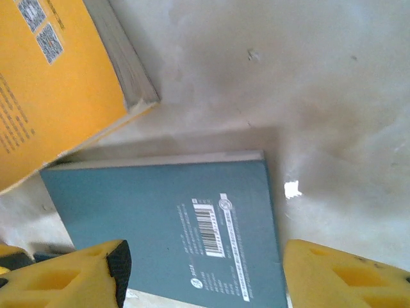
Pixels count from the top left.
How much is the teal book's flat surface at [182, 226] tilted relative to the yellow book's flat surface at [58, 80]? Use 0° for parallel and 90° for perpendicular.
4°
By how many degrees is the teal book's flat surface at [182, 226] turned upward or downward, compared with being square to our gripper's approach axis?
0°
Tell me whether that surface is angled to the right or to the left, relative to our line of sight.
left
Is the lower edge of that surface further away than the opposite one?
yes
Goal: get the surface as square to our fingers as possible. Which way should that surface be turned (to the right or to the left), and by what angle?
turn it right by 24°
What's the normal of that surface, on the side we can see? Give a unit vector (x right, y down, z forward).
(-0.40, 0.40, -0.83)
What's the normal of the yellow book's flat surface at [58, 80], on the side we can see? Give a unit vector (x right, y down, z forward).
(-0.43, 0.34, -0.84)
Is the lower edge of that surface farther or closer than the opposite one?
farther
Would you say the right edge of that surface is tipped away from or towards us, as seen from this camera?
towards
